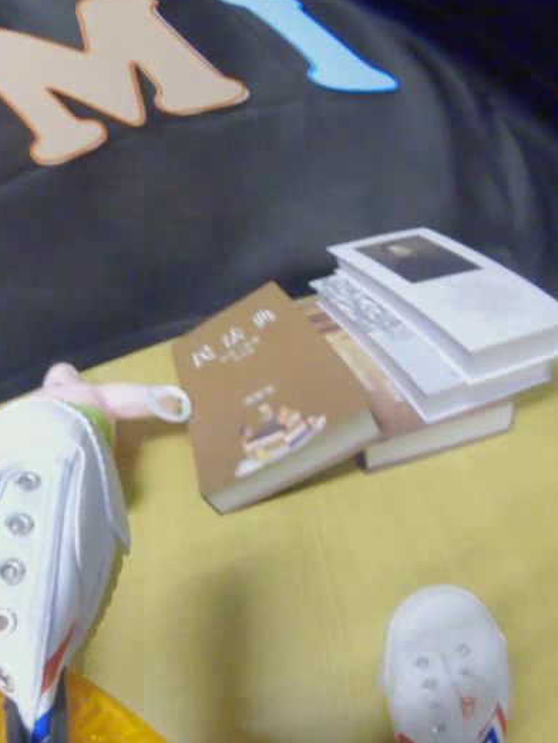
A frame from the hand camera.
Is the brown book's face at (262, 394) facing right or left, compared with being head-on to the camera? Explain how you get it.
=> Normal (right, down, forward): (-0.45, -0.67, -0.59)
Result: left
